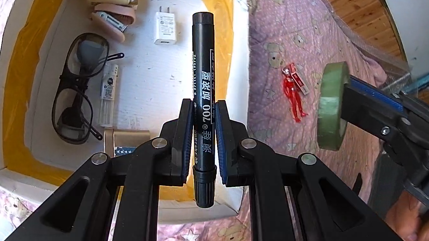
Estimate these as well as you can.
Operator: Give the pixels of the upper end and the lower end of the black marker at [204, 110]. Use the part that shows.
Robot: [202, 11] and [205, 208]
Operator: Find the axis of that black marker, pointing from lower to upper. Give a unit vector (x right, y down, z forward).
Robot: [-0.01, -0.98, -0.19]
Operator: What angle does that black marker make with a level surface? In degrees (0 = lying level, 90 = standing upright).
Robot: 10°
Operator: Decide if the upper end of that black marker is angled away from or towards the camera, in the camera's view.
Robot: towards the camera
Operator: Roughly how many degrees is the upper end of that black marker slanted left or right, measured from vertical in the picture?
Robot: left by 1°
